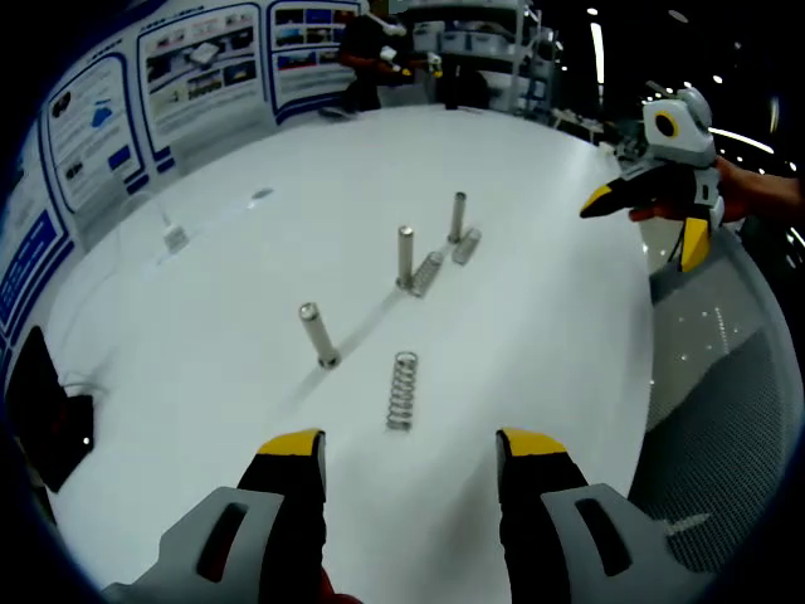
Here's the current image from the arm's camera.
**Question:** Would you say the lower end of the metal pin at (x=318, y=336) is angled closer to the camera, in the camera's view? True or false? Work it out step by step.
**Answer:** Ends: lower (x=333, y=367); upper (x=305, y=303)
Axis, upper to lower (right, down, forward): [0.01, 0.66, 0.75]
Result: False.

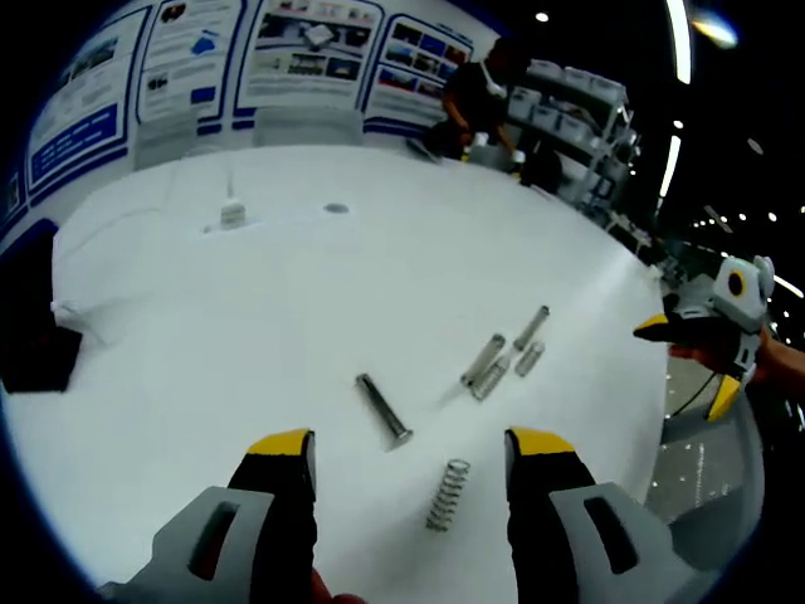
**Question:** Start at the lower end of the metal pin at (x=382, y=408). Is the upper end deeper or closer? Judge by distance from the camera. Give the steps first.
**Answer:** Ends: upper (x=360, y=374); lower (x=406, y=441)
Axis, lower to upper (right, down, forward): [-0.56, -0.61, 0.56]
Result: Deeper.

